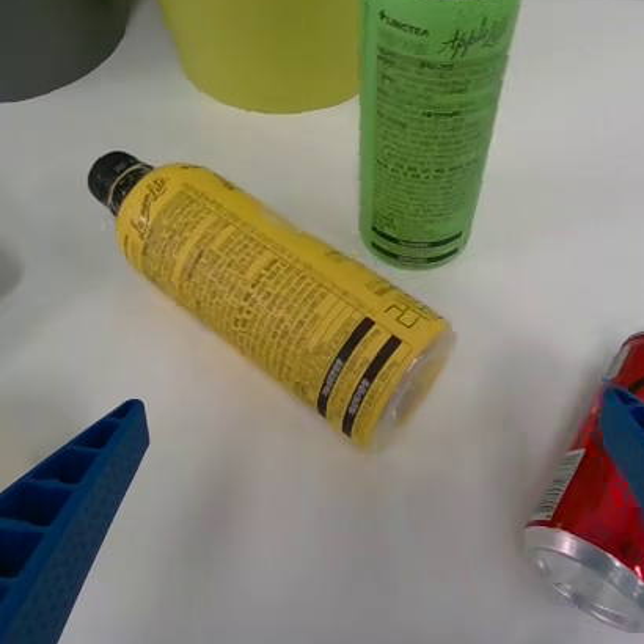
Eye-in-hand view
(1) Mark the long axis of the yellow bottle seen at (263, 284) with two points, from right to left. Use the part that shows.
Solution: (420, 401) and (98, 160)
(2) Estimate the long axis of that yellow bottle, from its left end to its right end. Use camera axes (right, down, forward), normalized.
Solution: (0.75, 0.55, -0.37)
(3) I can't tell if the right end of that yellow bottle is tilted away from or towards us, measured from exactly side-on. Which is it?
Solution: Towards us
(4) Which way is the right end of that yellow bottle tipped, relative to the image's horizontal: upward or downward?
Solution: Downward
